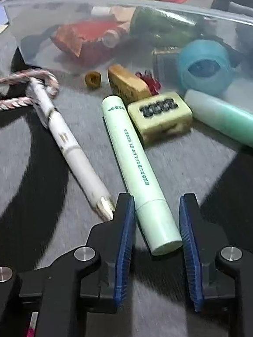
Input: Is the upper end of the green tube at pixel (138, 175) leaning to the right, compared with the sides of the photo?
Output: nope
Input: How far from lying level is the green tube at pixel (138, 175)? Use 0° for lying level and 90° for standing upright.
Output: 0°
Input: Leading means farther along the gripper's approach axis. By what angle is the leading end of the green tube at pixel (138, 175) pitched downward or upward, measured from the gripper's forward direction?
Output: upward by 31°
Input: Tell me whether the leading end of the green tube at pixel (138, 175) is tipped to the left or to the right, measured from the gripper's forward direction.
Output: to the left
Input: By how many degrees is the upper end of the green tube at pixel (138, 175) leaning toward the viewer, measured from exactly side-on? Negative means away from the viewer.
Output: -39
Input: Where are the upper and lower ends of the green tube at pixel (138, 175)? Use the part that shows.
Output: (109, 96) and (168, 253)
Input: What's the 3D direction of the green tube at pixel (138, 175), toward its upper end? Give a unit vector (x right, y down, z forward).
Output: [-0.26, -0.76, 0.60]
